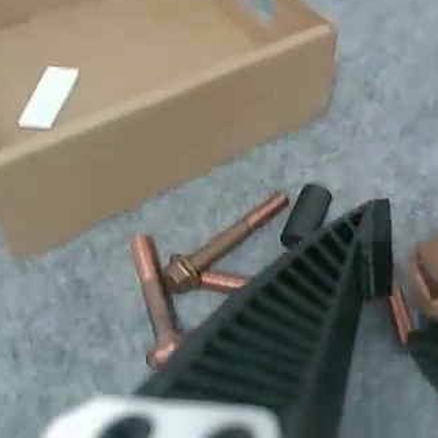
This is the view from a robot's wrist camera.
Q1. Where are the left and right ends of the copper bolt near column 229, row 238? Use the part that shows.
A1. column 167, row 284 and column 286, row 196

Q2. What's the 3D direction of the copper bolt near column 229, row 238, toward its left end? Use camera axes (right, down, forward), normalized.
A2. [-0.73, 0.52, -0.44]

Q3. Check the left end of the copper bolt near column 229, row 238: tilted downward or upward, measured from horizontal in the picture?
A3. Downward

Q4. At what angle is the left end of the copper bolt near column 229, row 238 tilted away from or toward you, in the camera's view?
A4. Toward me by 26°

